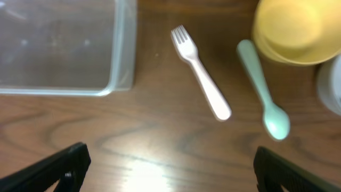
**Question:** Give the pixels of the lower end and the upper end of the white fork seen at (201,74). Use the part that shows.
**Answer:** (227,119) and (175,28)

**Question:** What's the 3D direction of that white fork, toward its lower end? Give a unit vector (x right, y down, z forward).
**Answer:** x=0.48, y=0.87, z=-0.08

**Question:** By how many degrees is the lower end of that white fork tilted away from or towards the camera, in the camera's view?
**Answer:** towards the camera by 6°

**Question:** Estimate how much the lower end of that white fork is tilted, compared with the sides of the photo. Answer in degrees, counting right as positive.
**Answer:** 30

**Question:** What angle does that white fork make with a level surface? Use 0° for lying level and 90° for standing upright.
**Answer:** 1°

